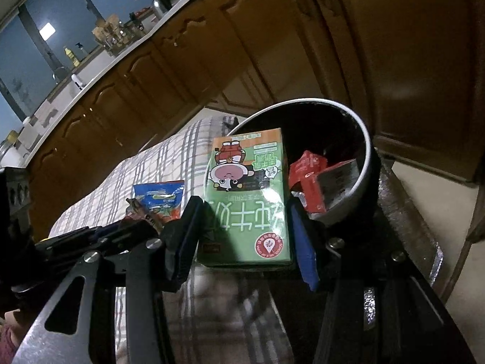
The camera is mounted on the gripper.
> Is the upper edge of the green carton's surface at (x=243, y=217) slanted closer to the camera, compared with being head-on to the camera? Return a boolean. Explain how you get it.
Normal (right, down, forward): [-0.28, -0.41, -0.87]
Result: false
